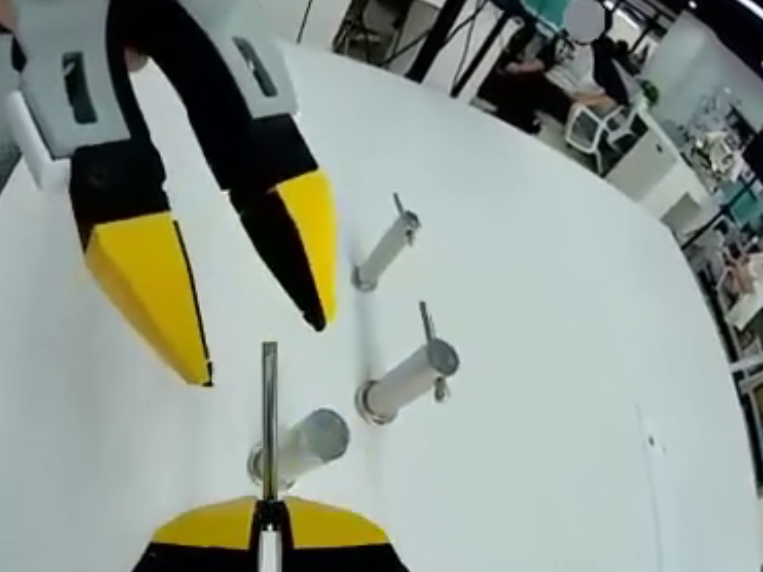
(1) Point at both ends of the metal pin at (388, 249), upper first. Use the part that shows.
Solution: (417, 212) and (357, 287)
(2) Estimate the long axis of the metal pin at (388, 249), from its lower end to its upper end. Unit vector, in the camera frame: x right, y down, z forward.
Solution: [0.49, -0.54, -0.69]
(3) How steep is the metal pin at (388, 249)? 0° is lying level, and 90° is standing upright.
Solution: 89 degrees
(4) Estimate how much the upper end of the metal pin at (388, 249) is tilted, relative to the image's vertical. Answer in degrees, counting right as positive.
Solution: 39
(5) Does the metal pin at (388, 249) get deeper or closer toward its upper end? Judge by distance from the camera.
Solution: closer
